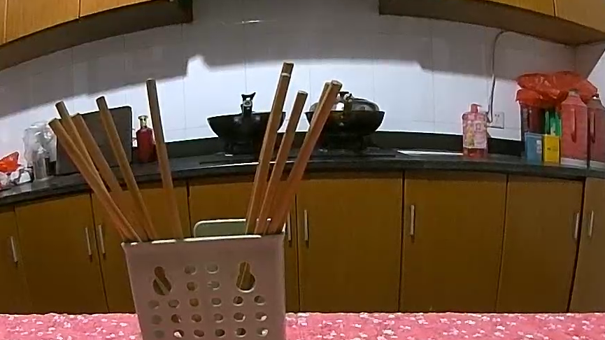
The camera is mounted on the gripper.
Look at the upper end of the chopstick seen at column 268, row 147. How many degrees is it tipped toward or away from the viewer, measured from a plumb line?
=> Toward by 11 degrees
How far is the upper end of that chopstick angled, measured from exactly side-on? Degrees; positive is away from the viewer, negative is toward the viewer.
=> -12
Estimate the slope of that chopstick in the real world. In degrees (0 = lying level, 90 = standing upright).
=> 72 degrees
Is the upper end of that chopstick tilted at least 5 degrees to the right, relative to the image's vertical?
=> Yep
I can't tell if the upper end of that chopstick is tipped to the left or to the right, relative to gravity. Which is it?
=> Right
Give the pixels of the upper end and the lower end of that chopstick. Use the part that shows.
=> column 288, row 62 and column 249, row 233
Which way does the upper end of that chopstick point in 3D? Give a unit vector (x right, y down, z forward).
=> x=0.24, y=-0.94, z=-0.23
